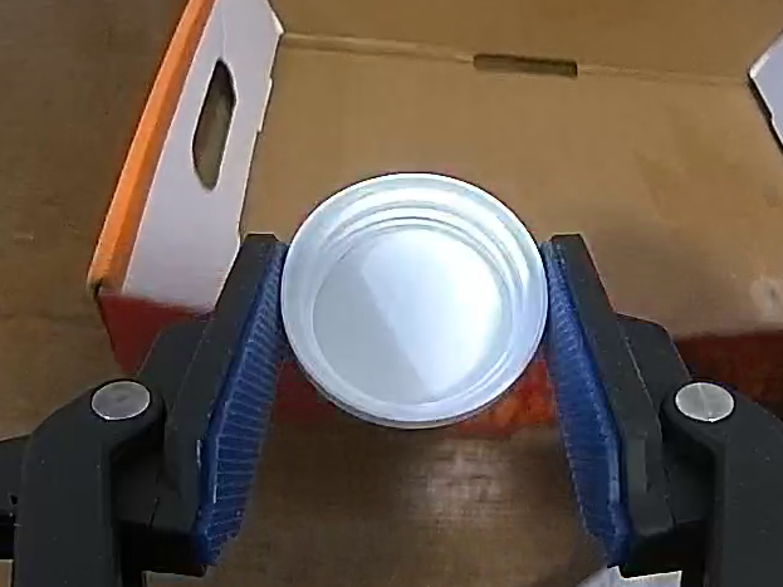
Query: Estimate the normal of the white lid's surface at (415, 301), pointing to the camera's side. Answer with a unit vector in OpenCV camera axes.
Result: [0.07, -0.28, -0.96]
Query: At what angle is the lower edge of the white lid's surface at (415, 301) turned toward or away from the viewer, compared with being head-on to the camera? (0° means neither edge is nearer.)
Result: 16 degrees toward.
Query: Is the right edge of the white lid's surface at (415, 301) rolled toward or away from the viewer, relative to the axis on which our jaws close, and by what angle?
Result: 5 degrees away.
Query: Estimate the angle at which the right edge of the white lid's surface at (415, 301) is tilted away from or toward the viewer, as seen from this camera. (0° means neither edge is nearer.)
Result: 6 degrees away.
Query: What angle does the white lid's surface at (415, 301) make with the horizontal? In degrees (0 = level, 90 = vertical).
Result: 20 degrees.
